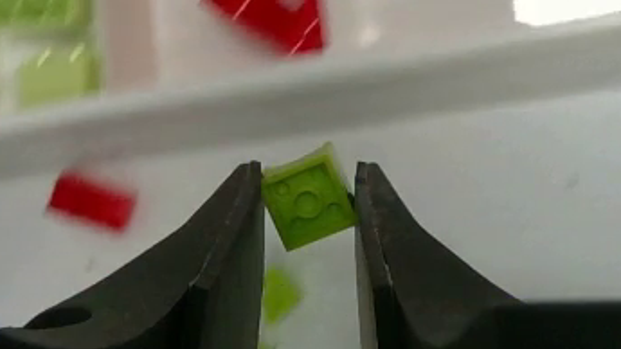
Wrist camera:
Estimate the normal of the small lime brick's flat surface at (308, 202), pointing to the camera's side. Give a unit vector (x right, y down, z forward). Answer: (-0.03, 0.15, -0.99)
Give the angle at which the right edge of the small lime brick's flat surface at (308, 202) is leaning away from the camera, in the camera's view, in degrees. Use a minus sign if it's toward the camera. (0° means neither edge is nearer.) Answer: -2
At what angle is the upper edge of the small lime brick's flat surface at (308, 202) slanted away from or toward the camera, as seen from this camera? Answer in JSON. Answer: {"direction": "toward", "degrees": 11}
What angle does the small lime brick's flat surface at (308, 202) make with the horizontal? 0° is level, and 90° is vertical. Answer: 19°.
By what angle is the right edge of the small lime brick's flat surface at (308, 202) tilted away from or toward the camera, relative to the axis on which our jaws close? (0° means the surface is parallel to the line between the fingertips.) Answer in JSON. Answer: {"direction": "away", "degrees": 1}
